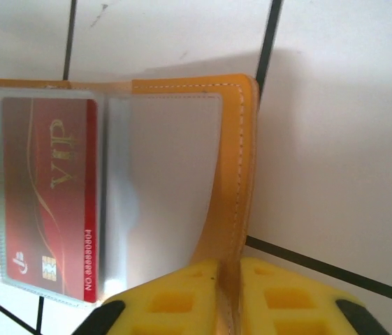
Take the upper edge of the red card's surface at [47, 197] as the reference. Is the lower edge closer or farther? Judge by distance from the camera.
Farther.

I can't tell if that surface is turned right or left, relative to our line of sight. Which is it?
Left.

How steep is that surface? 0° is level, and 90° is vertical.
4°.

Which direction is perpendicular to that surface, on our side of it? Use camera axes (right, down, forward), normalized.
x=-0.41, y=0.08, z=-0.91

